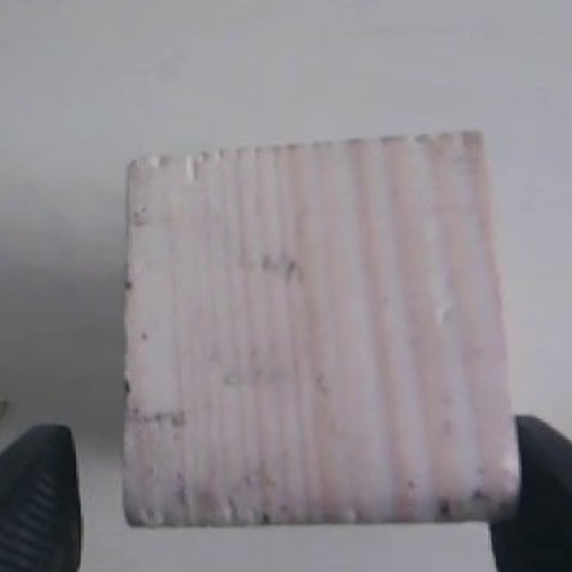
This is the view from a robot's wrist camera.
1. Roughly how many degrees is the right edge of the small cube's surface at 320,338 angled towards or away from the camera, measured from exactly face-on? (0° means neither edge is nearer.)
3° towards
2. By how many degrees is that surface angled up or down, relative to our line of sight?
6° up
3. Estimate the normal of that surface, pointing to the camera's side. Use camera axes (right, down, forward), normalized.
x=-0.10, y=-0.17, z=-0.98
